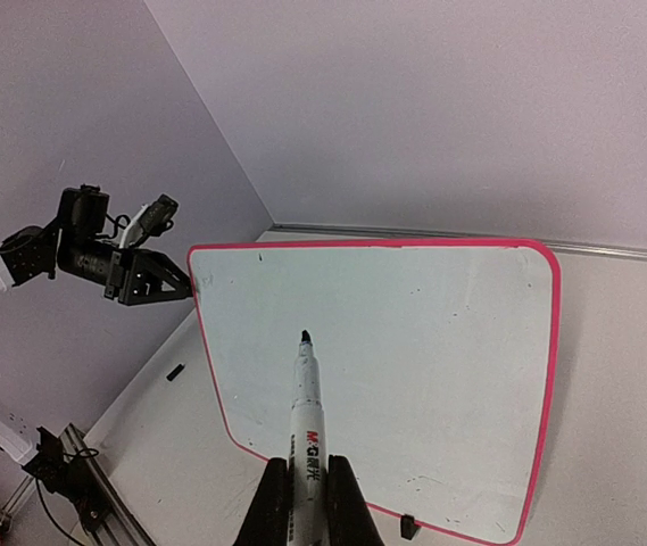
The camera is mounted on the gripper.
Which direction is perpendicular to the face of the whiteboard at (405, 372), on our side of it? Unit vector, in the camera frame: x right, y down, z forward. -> (-0.60, 0.25, -0.76)
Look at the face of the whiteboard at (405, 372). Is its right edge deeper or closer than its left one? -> closer
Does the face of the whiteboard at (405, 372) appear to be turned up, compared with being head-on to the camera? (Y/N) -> N
